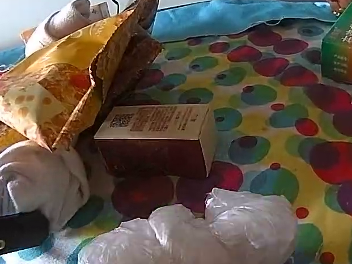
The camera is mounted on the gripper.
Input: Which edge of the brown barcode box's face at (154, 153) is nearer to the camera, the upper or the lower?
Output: The upper edge
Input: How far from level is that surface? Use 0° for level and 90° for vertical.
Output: 89 degrees
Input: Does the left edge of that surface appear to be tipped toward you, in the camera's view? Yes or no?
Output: No
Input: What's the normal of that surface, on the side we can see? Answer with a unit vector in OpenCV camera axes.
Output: x=-0.23, y=0.65, z=-0.72
